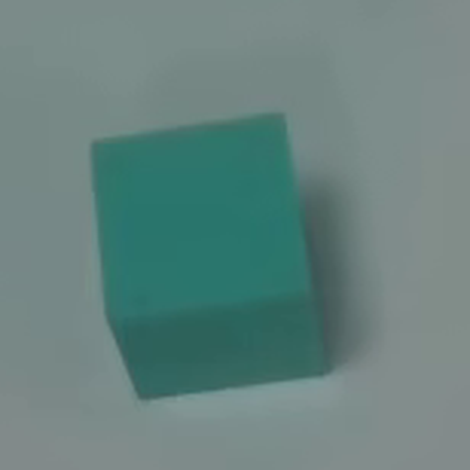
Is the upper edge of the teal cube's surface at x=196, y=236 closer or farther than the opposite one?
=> farther
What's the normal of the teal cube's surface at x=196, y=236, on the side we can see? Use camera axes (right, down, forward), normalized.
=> (-0.12, -0.51, -0.85)
